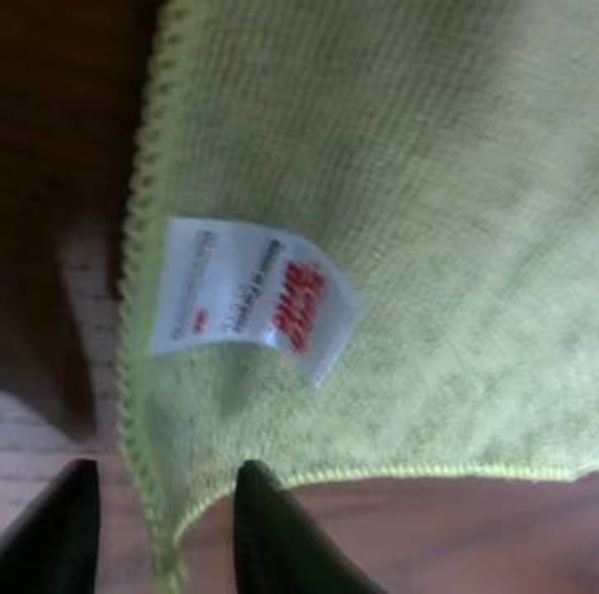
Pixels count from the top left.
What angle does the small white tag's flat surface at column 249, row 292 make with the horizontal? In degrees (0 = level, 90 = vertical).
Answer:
5 deg
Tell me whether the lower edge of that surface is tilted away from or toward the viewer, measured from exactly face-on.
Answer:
away from the viewer
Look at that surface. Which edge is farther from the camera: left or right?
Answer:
the right edge
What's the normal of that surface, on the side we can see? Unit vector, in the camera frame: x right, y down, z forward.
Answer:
x=0.51, y=0.48, z=-0.72
